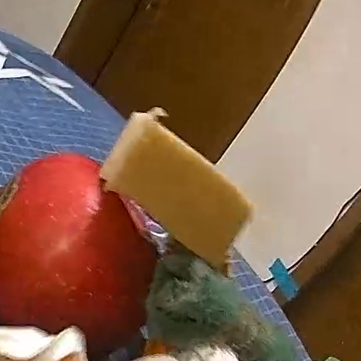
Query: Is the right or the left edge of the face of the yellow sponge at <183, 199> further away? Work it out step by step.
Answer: Normal (right, down, forward): x=0.35, y=0.30, z=-0.89
Result: Right.
